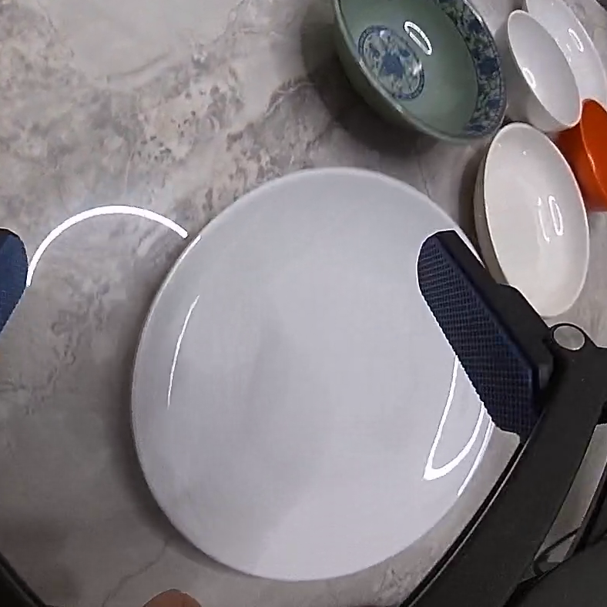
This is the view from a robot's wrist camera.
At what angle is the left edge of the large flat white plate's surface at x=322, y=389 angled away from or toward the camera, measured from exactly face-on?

Toward the camera by 32 degrees.

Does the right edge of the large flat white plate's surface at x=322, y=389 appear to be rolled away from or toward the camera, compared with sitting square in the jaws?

Away from the camera.

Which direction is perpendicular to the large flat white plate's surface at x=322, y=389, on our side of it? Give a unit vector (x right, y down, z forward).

x=0.50, y=-0.06, z=-0.86

